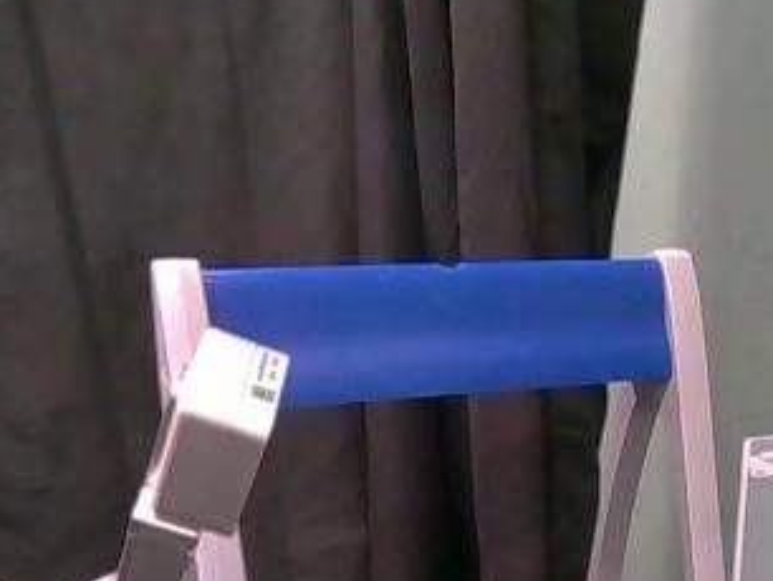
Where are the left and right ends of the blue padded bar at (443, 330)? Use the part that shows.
(212, 341) and (668, 320)
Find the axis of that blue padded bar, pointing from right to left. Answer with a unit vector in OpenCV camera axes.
x=-0.94, y=0.04, z=-0.34
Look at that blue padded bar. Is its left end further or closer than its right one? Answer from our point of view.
closer
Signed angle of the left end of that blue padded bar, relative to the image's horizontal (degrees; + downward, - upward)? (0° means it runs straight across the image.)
3
